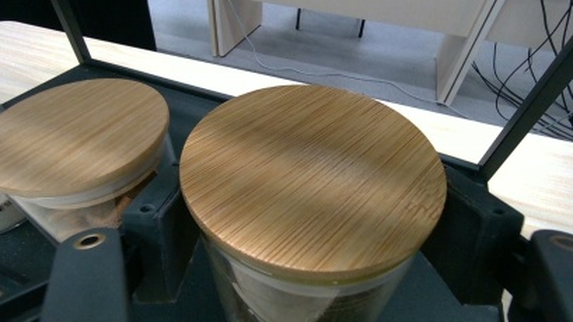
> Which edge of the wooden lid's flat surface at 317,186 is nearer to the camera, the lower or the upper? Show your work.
Normal (right, down, forward): (0.05, -0.69, -0.72)
Result: lower
